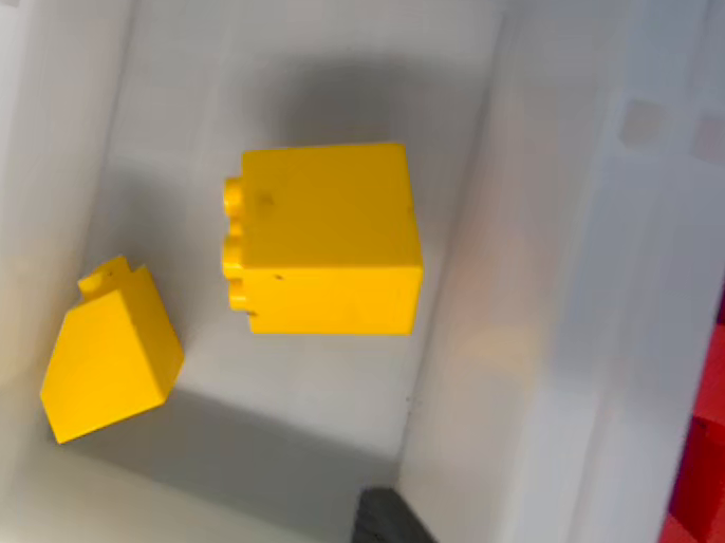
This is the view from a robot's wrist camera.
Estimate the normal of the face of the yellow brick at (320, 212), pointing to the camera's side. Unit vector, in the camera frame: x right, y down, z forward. (0.14, -0.16, -0.98)
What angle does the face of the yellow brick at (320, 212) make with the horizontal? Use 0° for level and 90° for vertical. 22 degrees
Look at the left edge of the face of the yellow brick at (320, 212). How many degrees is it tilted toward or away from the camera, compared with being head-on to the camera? 5 degrees toward
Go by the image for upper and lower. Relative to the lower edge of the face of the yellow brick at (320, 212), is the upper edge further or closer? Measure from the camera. further
